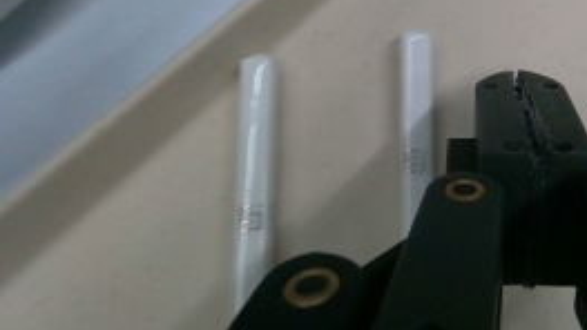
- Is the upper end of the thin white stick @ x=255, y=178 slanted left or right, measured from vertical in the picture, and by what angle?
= right by 2°
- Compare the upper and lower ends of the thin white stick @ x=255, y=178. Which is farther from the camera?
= upper
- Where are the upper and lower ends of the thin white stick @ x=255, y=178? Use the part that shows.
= x=260, y=56 and x=250, y=311
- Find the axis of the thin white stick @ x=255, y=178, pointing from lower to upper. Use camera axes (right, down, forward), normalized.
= [-0.01, -0.98, 0.18]
